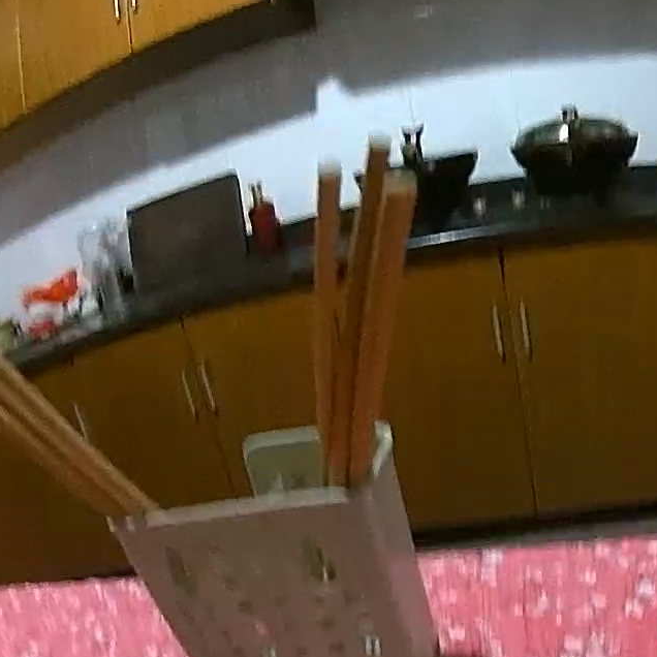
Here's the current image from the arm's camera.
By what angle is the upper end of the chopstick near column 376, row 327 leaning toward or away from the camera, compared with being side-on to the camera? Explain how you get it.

Ends: upper column 404, row 170; lower column 357, row 486
Axis, lower to upper (right, down, forward): [0.06, -0.84, -0.53]
Result: 34 degrees toward the camera

